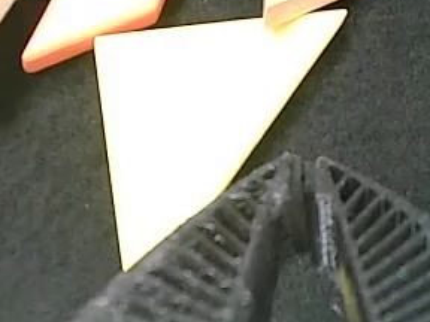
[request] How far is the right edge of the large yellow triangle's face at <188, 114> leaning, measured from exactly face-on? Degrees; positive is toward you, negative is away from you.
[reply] -3
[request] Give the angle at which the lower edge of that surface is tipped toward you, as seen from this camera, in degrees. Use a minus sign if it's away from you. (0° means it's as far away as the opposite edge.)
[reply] 20
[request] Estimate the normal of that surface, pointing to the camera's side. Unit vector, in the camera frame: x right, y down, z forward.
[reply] x=0.08, y=-0.28, z=-0.96
